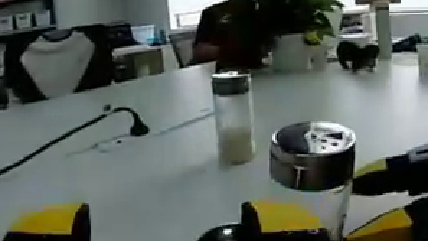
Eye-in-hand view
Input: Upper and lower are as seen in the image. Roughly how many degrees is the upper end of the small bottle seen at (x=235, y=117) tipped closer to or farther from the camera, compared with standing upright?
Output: closer to the camera by 1°
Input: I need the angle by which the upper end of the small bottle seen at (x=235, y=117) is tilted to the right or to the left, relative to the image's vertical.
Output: to the left by 6°
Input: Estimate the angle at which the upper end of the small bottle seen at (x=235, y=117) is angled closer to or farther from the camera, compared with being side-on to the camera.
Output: closer to the camera by 19°
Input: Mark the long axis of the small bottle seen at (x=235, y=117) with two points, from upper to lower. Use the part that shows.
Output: (x=229, y=71) and (x=239, y=162)
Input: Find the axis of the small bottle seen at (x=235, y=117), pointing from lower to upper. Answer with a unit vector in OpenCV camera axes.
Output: x=-0.13, y=-0.94, z=-0.32
